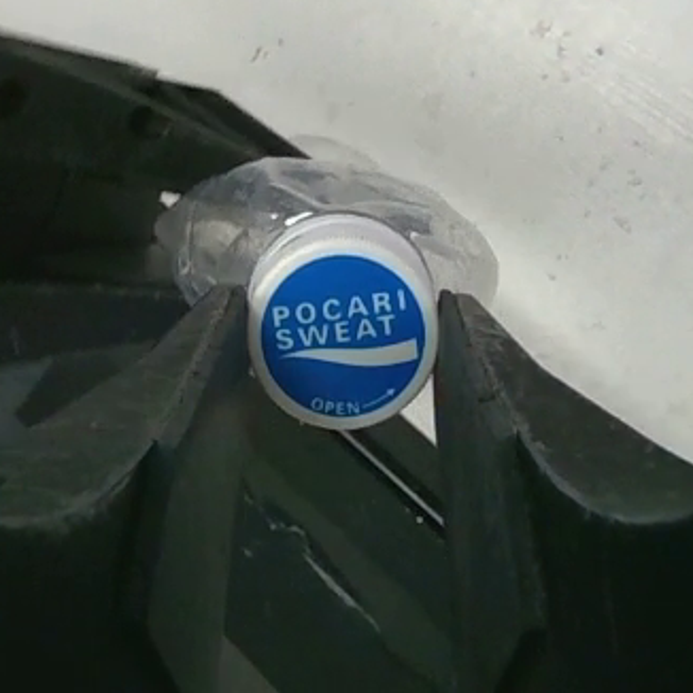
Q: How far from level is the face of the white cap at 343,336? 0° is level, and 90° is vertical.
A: 20 degrees.
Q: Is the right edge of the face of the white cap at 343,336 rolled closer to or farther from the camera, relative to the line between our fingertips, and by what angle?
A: 1 degree closer.
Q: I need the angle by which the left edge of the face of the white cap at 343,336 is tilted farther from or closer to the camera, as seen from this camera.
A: 1 degree farther.
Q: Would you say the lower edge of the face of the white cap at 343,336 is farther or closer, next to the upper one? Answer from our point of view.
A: Farther.
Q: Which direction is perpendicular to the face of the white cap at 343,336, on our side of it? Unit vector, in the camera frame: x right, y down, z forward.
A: [-0.02, 0.23, -0.97]
